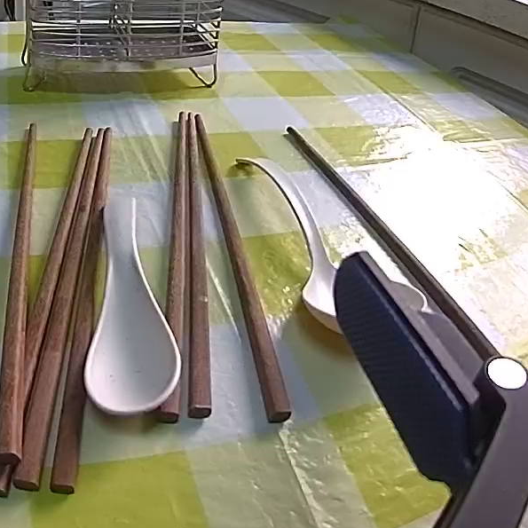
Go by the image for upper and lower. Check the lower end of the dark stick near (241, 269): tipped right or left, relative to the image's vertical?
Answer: right
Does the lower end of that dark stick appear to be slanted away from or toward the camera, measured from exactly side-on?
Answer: toward the camera
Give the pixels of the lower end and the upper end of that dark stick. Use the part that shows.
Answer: (281, 421) and (196, 115)
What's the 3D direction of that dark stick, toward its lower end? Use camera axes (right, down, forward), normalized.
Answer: [0.23, 0.66, -0.72]
